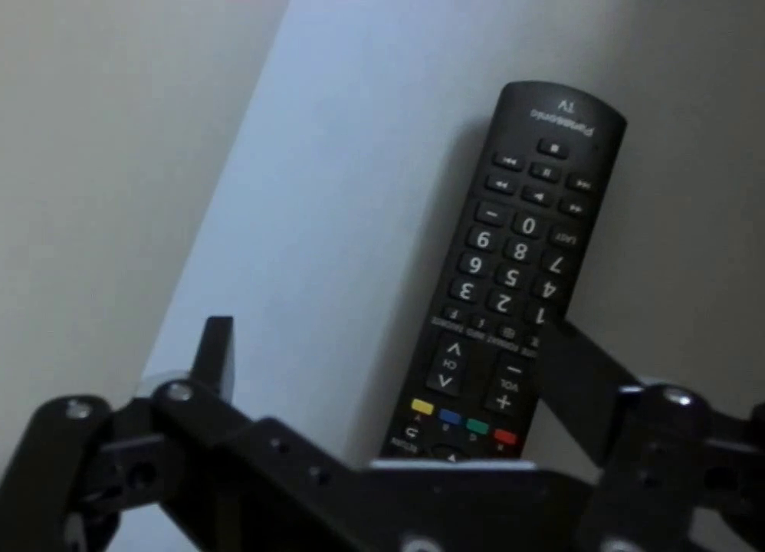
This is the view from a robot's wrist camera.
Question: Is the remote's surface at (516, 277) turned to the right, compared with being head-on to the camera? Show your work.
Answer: Normal (right, down, forward): x=0.13, y=-0.10, z=-0.99
Result: yes

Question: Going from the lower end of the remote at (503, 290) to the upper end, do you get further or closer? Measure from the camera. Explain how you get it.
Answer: Ends: upper (577, 87); lower (435, 479)
Axis, lower to upper (right, down, forward): x=0.35, y=-0.93, z=0.15
Result: further

